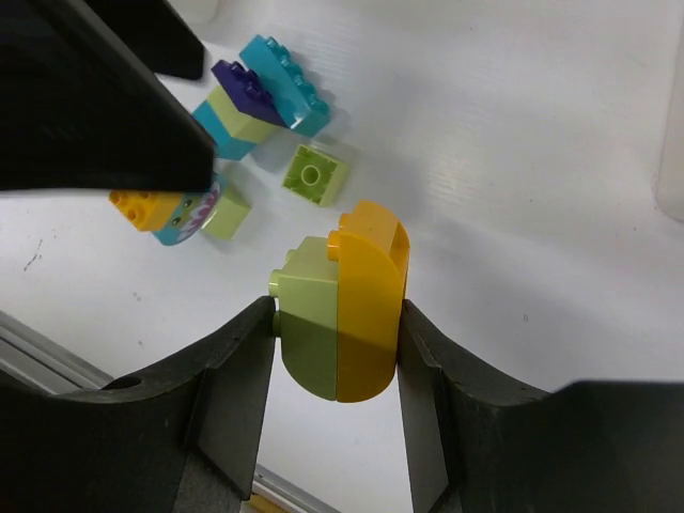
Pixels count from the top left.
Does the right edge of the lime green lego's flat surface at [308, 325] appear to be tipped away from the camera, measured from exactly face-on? no
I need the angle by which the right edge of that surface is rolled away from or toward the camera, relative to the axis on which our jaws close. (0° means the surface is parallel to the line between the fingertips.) 12 degrees toward
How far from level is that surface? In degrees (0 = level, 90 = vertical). 16 degrees
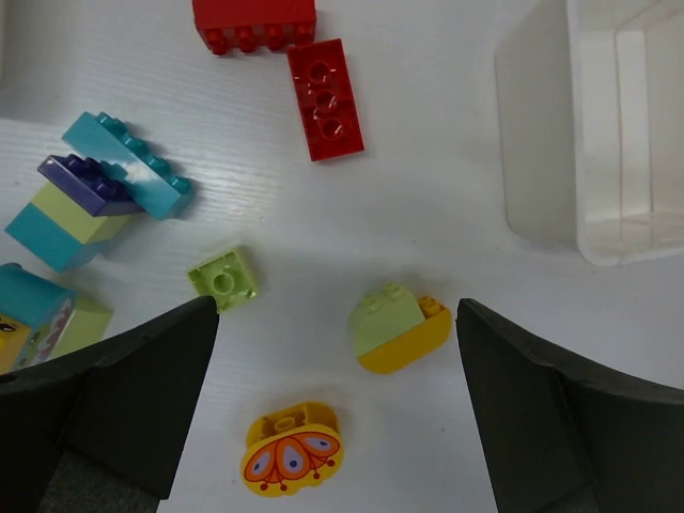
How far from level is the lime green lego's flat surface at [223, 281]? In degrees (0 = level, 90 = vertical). 5 degrees
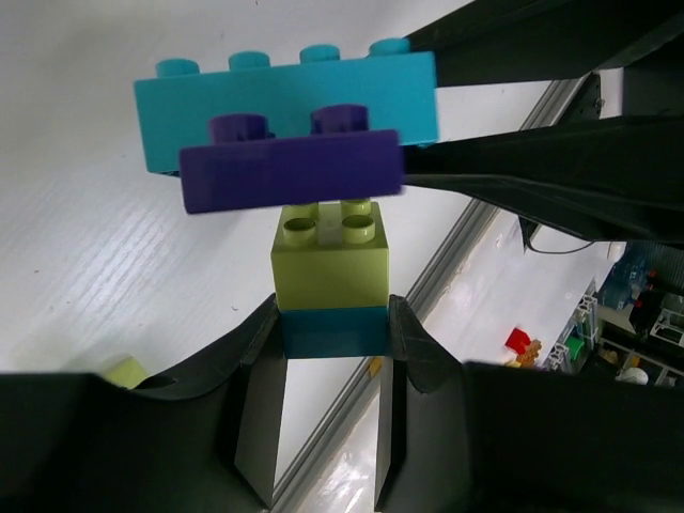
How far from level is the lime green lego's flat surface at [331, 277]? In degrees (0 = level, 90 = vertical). 41 degrees
